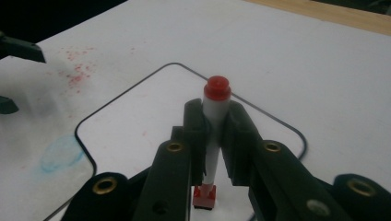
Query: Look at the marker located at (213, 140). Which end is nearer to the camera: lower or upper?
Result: Upper
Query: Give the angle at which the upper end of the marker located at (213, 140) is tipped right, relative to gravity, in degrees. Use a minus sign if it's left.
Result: 11
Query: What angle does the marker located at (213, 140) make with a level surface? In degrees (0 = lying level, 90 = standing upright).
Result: 68°
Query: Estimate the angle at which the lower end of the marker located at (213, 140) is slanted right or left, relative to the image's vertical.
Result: 5° left
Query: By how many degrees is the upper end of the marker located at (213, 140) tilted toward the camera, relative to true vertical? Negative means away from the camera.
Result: -20
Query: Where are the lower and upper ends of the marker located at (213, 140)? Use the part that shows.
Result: (206, 209) and (218, 75)
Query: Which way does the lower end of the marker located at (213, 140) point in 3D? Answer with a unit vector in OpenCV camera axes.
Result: (-0.03, 0.87, 0.50)
